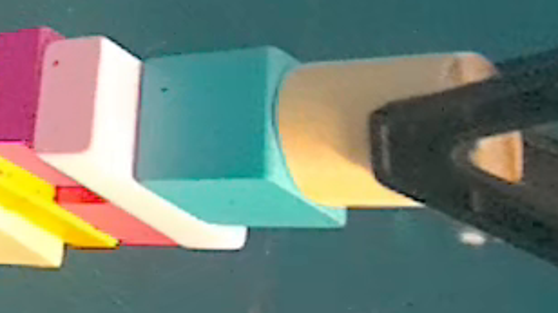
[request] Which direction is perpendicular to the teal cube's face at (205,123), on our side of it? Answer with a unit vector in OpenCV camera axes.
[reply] [-0.40, -0.36, -0.84]
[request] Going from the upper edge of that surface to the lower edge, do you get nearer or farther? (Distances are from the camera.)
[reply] nearer
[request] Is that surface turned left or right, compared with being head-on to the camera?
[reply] left
